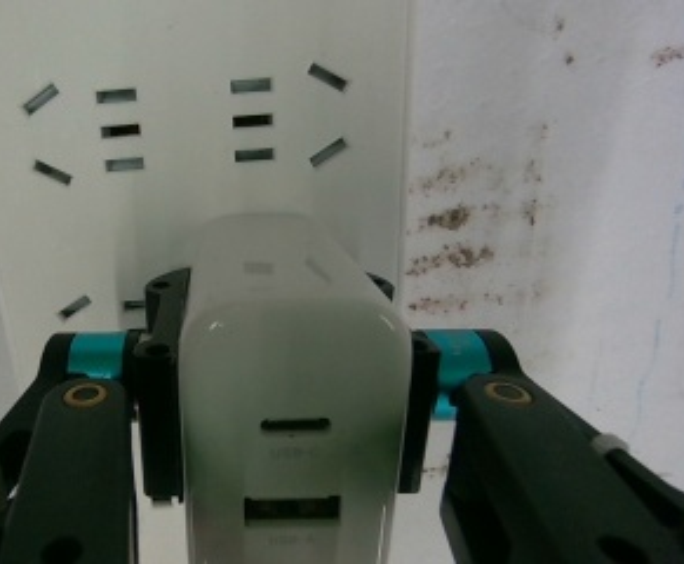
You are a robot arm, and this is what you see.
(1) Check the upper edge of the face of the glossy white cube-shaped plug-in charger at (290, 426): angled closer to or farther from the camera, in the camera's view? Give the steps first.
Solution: Normal (right, down, forward): (0.24, 0.30, -0.92)
Result: closer
